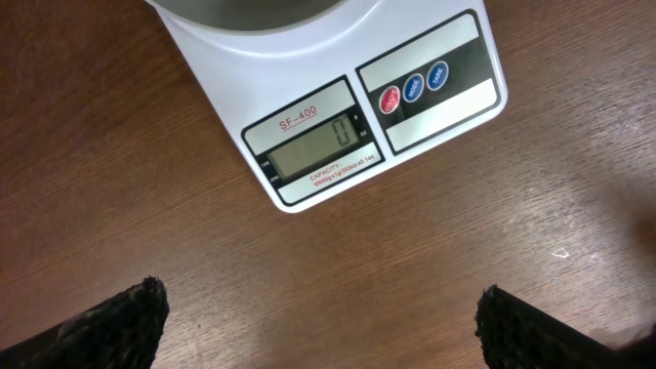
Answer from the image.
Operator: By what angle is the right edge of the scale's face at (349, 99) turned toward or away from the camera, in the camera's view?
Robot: 6° away from the camera
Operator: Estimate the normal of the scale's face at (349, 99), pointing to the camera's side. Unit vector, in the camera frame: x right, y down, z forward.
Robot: (0.04, 0.37, -0.93)
